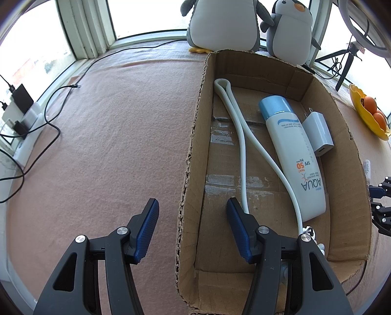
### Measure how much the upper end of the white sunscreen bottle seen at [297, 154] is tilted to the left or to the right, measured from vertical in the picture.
Left by 21°.

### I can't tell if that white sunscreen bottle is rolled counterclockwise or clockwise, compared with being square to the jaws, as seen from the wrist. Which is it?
CCW.

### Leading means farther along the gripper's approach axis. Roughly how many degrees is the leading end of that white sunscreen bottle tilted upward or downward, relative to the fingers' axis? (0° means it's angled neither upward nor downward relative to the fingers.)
Up by 51°.

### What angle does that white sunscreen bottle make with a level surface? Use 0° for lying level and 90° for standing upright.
4°.

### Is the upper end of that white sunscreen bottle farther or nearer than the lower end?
Farther.

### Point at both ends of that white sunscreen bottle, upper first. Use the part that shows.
[267, 96] and [314, 218]

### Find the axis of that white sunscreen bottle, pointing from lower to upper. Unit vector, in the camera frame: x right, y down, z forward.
[-0.15, -0.90, 0.42]

